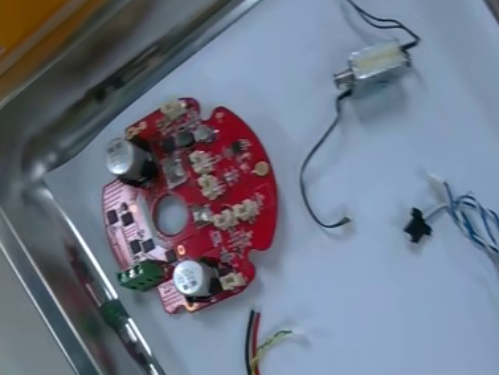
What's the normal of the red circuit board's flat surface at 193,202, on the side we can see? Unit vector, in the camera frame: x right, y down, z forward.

(-0.43, -0.17, -0.88)

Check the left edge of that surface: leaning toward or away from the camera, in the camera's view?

Away from the camera

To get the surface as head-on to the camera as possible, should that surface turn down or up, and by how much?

Turn it down by 10°

